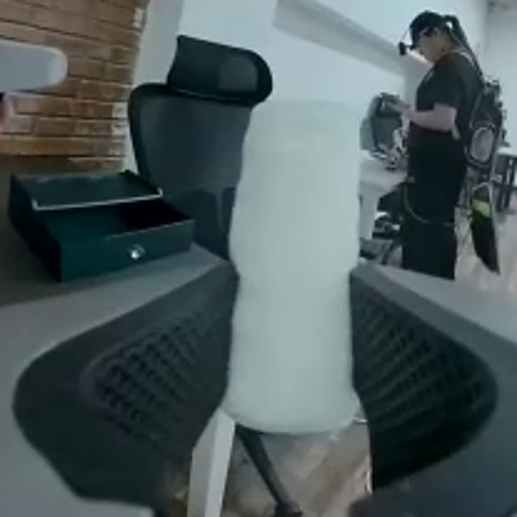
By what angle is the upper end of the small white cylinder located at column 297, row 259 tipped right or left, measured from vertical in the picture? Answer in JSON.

{"direction": "right", "degrees": 3}

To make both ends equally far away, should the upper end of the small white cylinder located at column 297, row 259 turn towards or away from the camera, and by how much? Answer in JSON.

{"turn": "away", "degrees": 4}

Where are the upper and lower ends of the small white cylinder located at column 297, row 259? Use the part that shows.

column 304, row 102 and column 288, row 433

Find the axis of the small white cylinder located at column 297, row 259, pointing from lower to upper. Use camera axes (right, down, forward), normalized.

[0.06, -1.00, -0.06]

